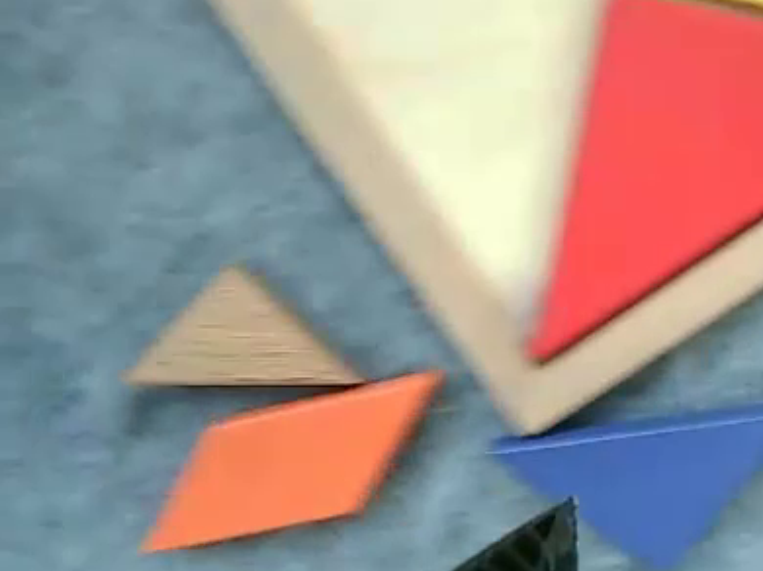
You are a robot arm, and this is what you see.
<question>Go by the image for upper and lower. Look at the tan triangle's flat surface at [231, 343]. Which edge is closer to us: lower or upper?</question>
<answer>The upper edge.</answer>
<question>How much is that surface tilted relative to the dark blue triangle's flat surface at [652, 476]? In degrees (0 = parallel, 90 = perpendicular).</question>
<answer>3°.</answer>
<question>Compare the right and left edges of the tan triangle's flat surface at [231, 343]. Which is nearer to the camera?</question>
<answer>The right edge.</answer>
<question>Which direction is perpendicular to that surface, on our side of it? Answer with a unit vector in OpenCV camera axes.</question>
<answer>(-0.30, 0.09, -0.95)</answer>
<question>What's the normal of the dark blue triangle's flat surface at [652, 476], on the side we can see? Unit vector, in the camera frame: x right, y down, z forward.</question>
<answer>(-0.33, 0.14, -0.93)</answer>
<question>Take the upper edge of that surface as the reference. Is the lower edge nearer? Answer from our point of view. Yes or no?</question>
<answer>No.</answer>
